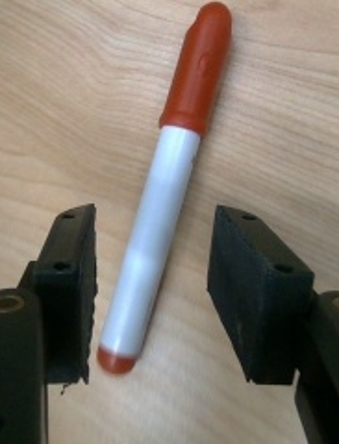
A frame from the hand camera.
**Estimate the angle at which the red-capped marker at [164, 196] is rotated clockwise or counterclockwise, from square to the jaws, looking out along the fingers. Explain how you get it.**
Ends: upper [219, 2]; lower [112, 374]
Axis, lower to upper (right, down, forward): (0.28, -0.96, 0.03)
Fingers: (-0.13, -0.31, 0.94)
Result: clockwise by 17 deg

